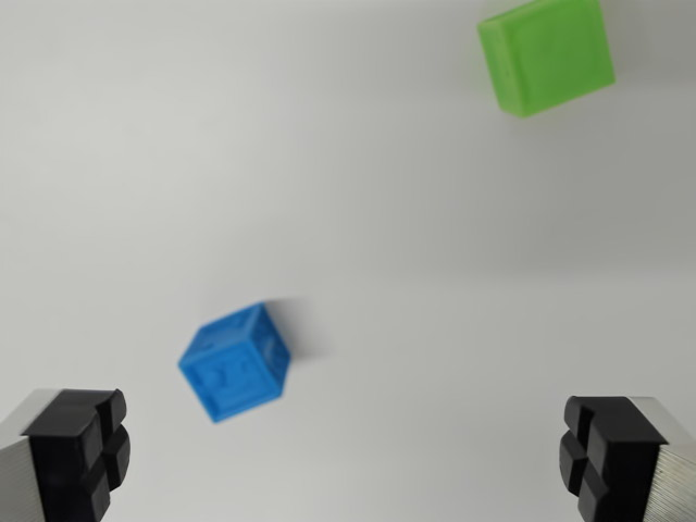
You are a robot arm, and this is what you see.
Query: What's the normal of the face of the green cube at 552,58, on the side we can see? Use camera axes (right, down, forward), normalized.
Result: x=-0.05, y=0.35, z=-0.94
